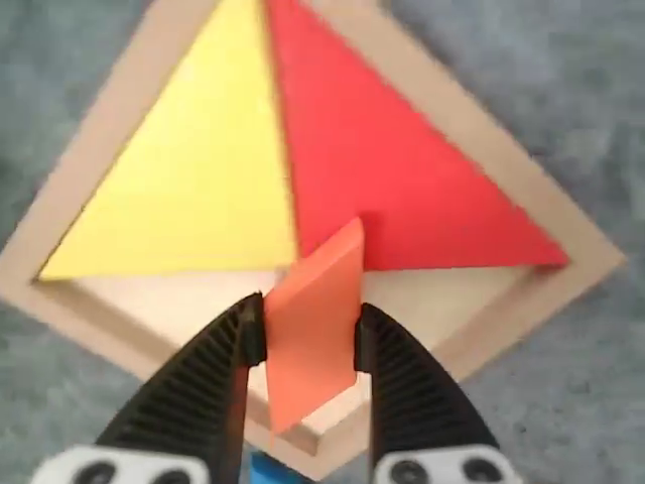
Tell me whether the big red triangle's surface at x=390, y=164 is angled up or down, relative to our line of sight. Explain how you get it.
Normal (right, down, forward): x=-0.01, y=0.44, z=-0.90
Result: Down.
